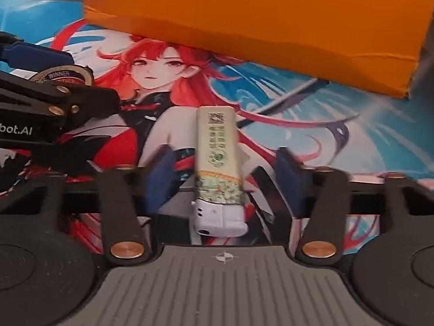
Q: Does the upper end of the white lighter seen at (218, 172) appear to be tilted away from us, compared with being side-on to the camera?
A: yes
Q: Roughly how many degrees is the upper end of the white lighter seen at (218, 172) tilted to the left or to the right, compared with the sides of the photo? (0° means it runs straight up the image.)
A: 2 deg left
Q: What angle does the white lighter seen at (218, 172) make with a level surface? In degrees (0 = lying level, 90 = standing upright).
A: 7 deg
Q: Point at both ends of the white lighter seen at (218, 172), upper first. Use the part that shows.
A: (216, 105) and (221, 239)
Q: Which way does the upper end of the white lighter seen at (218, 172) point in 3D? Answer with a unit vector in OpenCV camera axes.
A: x=-0.02, y=-0.69, z=0.72
